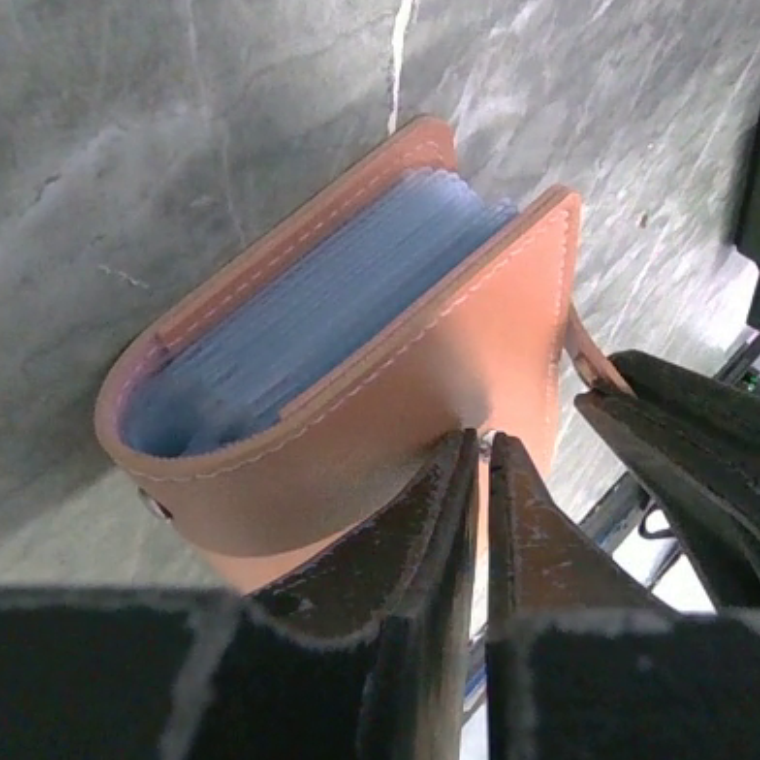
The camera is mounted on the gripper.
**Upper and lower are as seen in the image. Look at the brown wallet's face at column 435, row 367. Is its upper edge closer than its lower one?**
Yes.

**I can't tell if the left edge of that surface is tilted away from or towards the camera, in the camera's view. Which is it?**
Towards.

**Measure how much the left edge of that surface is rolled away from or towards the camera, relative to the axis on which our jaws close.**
49 deg towards.

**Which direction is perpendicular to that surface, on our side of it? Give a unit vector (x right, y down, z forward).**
[0.67, 0.53, -0.51]

